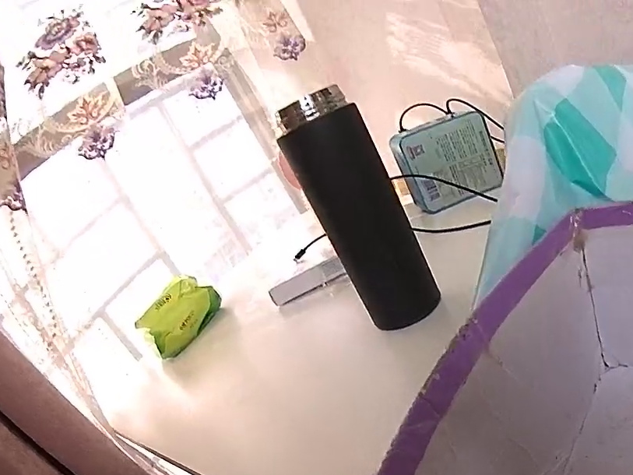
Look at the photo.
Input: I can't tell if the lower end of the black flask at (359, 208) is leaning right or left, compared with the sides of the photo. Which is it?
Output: right
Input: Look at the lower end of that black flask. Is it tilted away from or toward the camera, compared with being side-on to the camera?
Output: away
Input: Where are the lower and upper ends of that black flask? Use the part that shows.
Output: (414, 322) and (304, 97)
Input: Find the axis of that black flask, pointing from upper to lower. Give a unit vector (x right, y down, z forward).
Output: (0.47, 0.85, 0.24)
